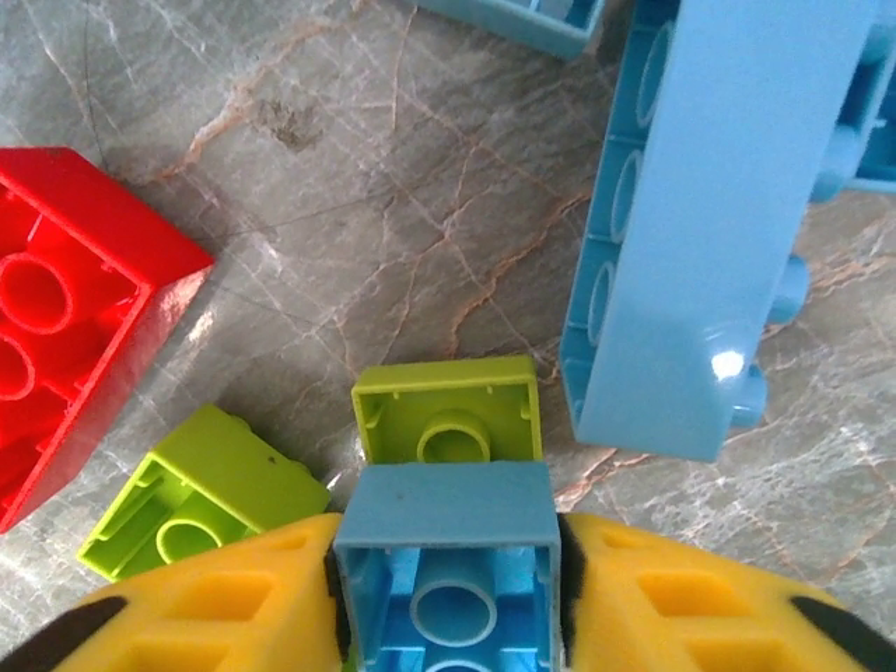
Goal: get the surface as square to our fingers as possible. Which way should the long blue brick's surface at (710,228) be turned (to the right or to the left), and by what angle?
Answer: turn it right by 8 degrees
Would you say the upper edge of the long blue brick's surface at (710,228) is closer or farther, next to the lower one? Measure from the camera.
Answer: closer
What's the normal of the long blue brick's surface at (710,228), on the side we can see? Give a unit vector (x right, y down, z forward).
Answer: x=-0.15, y=0.35, z=-0.93
